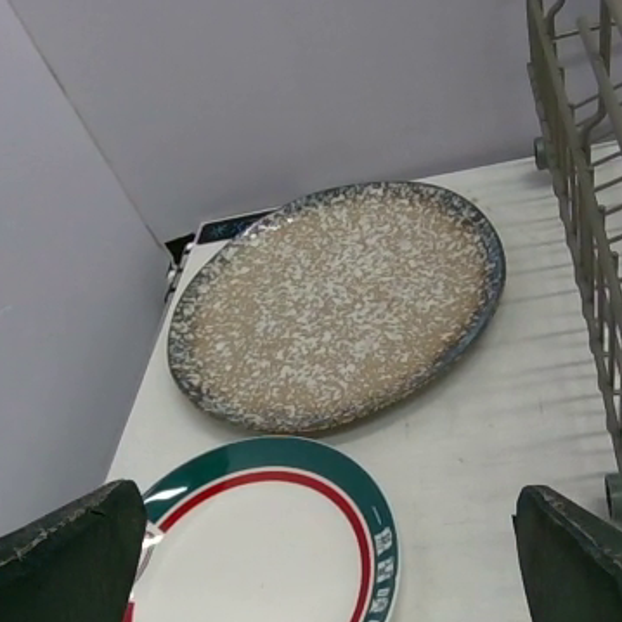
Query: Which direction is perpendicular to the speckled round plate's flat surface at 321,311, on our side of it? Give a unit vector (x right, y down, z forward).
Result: x=-0.32, y=-0.71, z=-0.62
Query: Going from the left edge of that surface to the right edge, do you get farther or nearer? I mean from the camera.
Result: Nearer
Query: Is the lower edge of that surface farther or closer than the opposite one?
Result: Closer
